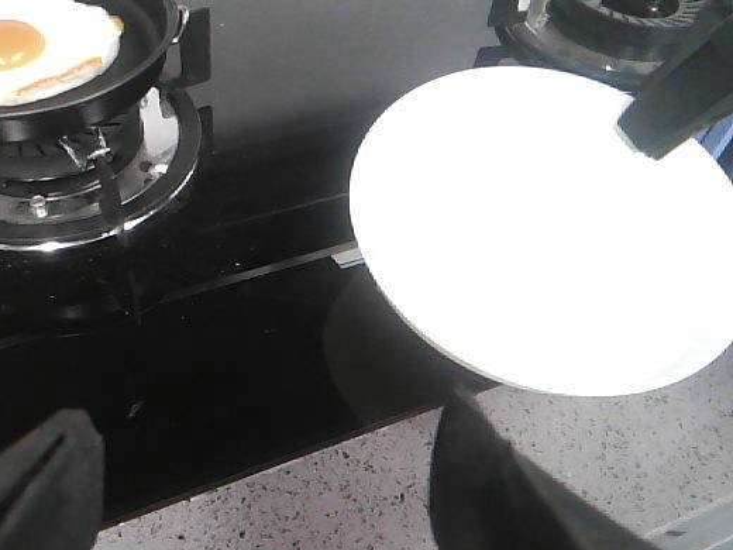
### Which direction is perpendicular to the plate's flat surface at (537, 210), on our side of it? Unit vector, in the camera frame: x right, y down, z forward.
x=0.11, y=-0.55, z=-0.82

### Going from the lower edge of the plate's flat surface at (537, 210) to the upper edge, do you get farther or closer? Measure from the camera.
farther

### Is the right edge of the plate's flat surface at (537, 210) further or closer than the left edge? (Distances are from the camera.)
further

